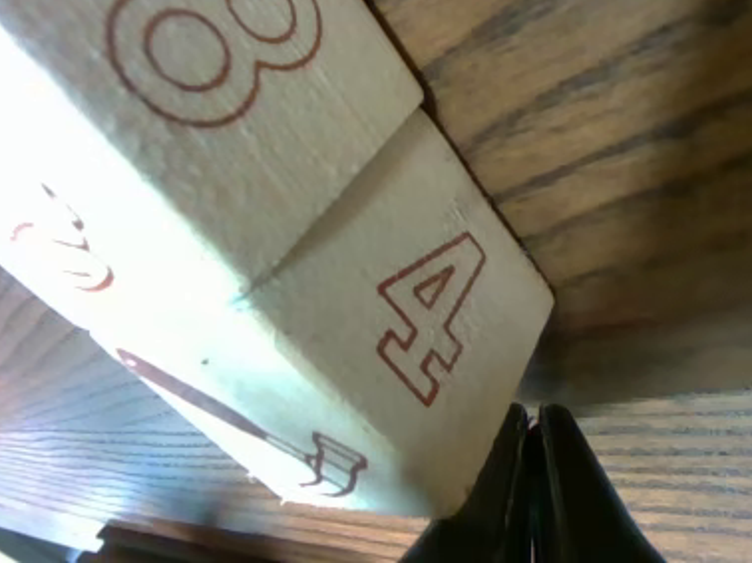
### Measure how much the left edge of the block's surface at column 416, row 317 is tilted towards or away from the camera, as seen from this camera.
43° towards the camera.

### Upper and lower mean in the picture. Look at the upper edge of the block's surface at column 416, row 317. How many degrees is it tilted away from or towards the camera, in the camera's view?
5° away from the camera.

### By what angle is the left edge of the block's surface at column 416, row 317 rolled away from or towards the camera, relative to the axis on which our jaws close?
52° towards the camera.

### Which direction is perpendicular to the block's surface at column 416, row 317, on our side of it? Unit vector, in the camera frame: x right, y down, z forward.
[0.63, -0.10, -0.77]

